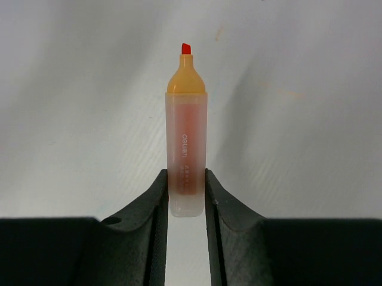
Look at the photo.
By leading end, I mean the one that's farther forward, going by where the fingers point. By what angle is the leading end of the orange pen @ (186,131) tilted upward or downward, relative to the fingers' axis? upward by 57 degrees
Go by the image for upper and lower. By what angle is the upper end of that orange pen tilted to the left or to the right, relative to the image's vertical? to the left by 2 degrees
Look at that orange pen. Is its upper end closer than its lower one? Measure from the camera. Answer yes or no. yes
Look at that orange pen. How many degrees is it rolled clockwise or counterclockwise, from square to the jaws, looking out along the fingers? counterclockwise by 1 degree
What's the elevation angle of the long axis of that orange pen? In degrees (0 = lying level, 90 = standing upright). 11 degrees
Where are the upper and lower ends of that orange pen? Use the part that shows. (184,43) and (189,216)
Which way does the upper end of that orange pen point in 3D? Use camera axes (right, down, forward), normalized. x=-0.02, y=-0.96, z=-0.27
